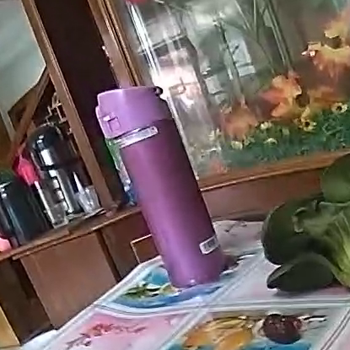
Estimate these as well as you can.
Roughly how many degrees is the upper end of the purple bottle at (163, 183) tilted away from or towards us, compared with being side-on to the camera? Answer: 5° towards
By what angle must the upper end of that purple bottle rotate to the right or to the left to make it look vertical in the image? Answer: Turn it 21° right
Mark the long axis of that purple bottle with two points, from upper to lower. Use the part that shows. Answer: (124, 83) and (202, 285)
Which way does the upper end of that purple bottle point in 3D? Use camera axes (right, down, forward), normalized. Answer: (-0.35, -0.93, -0.08)
